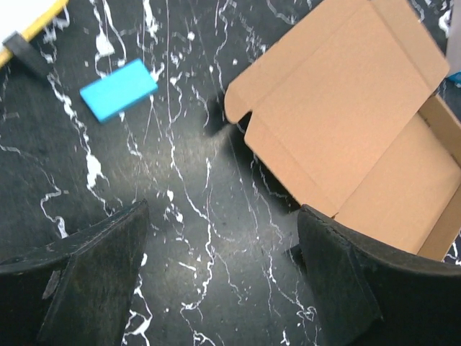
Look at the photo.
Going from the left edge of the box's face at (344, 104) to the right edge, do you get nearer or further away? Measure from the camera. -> further away
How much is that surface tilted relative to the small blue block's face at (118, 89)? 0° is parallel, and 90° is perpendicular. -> 1°
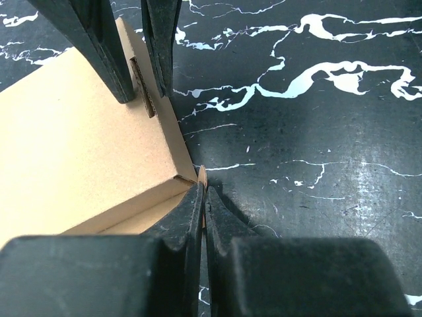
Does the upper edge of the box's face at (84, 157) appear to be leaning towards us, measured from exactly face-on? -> no
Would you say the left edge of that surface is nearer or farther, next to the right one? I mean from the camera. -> farther
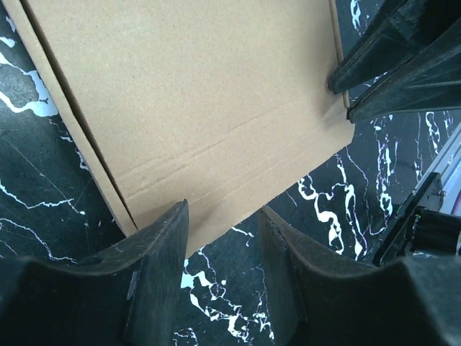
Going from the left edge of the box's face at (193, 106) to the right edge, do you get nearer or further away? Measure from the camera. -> further away
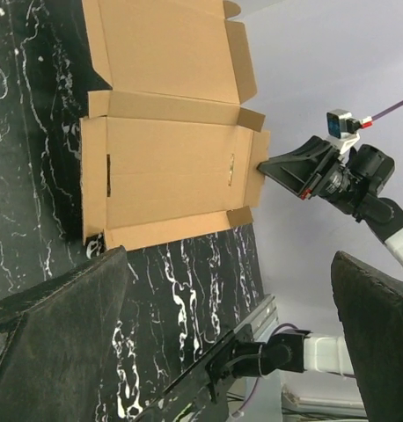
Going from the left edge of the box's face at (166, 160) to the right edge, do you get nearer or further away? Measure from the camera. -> further away
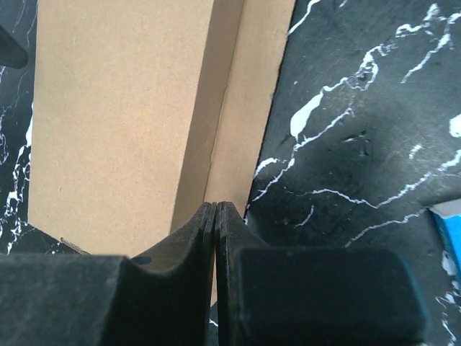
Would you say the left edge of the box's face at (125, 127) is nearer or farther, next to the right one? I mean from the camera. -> farther
